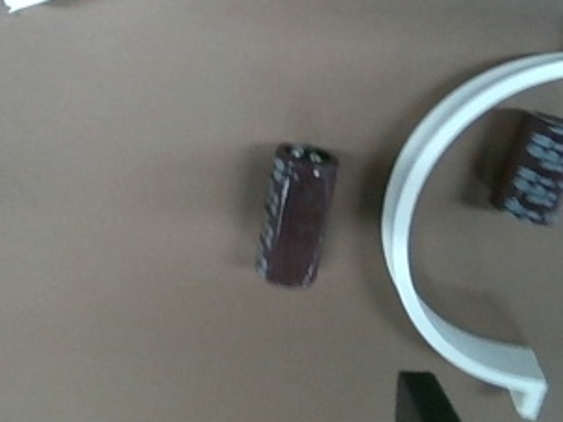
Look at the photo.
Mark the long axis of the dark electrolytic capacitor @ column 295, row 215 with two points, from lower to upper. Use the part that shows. column 280, row 284 and column 310, row 146
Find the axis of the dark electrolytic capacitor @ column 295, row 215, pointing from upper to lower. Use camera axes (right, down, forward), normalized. (-0.19, 0.91, 0.37)
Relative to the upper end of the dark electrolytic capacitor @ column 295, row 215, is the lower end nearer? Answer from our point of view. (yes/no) No
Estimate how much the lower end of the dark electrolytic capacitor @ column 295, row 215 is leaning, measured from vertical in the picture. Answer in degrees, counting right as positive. -12
